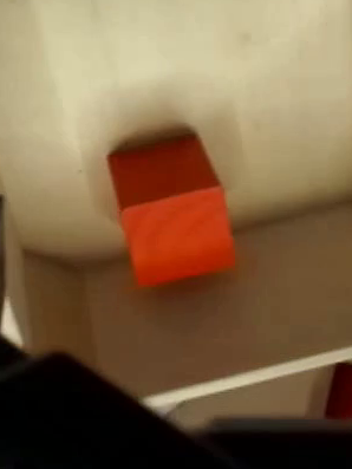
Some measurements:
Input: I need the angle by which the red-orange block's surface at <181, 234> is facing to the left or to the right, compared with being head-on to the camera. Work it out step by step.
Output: Normal (right, down, forward): [0.20, 0.60, -0.77]
Result: 15° right.
